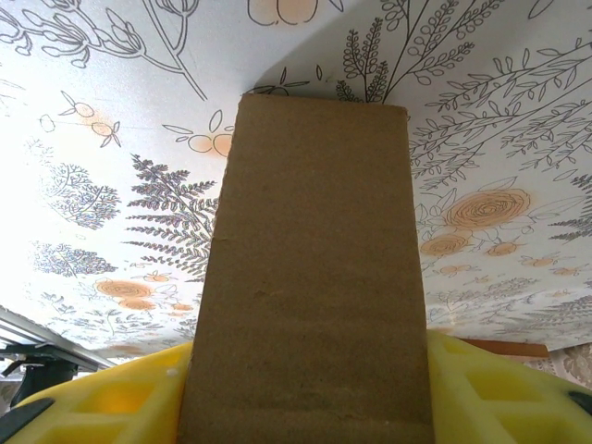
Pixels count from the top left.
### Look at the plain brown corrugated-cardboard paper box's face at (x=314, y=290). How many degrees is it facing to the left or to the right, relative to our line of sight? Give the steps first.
Normal (right, down, forward): (0.07, -0.39, -0.92)
Result: 7° to the right

